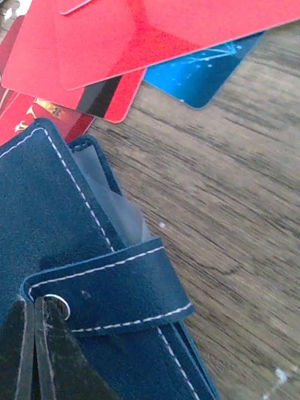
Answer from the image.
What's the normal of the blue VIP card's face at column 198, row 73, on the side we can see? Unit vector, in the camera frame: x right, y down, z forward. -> (-0.14, -0.03, -0.99)
